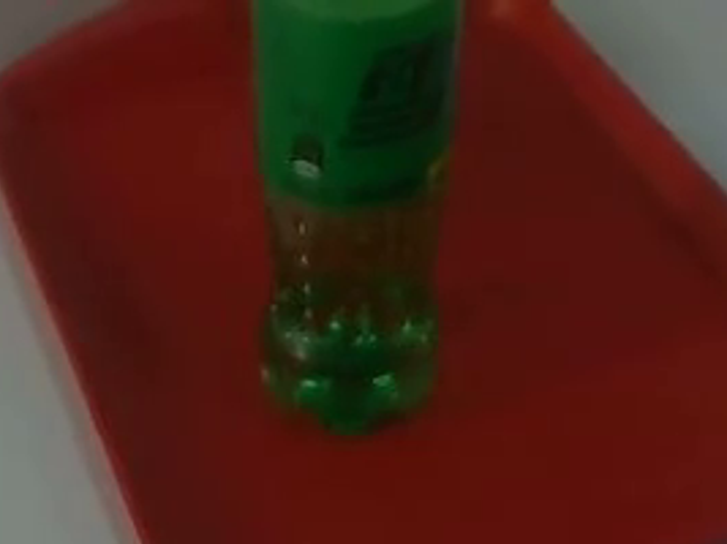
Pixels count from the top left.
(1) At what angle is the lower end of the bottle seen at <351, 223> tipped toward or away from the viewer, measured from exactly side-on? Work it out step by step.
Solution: Ends: lower <339, 431>; upper <363, 0>
Axis, upper to lower (right, down, forward): x=-0.03, y=0.71, z=0.70
Result: Away by 44 deg.
